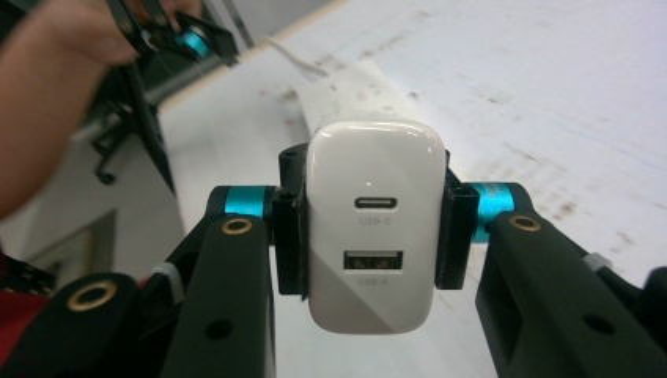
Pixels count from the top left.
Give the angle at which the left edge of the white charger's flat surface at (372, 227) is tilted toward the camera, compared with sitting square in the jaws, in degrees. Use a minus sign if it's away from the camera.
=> -2
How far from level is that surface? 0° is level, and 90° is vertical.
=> 55 deg
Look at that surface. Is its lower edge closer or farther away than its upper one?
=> farther away
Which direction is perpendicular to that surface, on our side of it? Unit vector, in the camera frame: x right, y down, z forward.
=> (-0.03, 0.19, -0.98)
